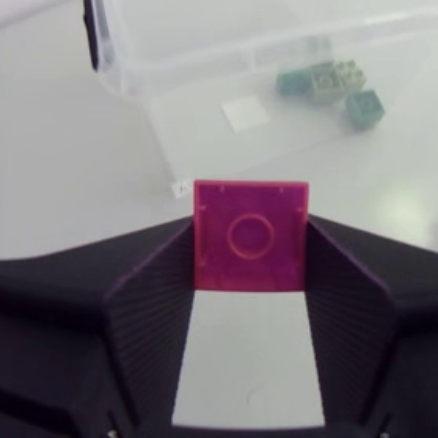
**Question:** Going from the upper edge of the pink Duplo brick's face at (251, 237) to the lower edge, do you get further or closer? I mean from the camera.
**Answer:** Further.

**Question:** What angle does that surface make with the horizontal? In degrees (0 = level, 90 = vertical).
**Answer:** 29°.

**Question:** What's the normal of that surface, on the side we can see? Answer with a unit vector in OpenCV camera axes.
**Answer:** (-0.09, 0.13, -0.99)

